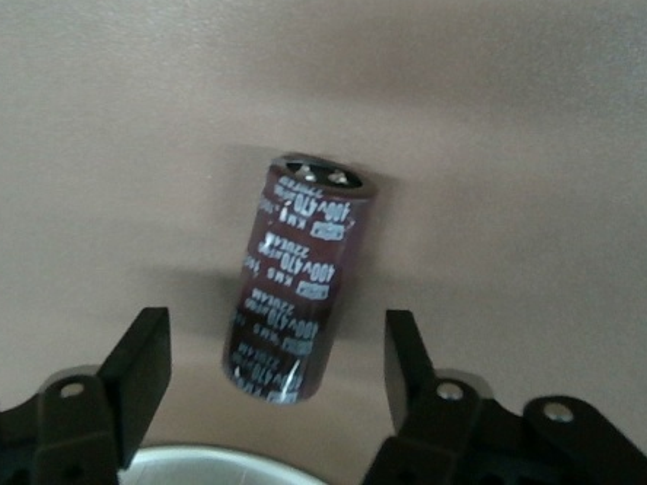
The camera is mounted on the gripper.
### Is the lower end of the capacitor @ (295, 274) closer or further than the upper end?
Further

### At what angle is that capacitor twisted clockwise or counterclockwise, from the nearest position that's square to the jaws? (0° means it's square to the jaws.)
Clockwise by 13 degrees

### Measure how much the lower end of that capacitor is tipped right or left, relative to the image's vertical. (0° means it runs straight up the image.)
Left by 13 degrees

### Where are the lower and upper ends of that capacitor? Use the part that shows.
(266, 400) and (321, 159)

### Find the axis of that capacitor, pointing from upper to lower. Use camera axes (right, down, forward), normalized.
[-0.22, 0.91, 0.34]

